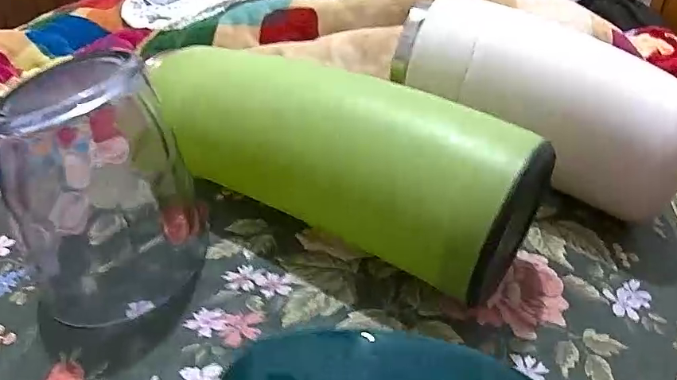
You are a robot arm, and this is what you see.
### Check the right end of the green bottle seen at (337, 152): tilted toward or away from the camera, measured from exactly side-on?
toward the camera

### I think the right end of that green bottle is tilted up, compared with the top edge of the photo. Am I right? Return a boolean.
false

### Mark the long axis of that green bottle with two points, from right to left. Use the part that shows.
(522, 239) and (143, 93)

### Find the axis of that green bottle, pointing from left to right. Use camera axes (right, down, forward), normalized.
x=0.80, y=0.37, z=-0.48

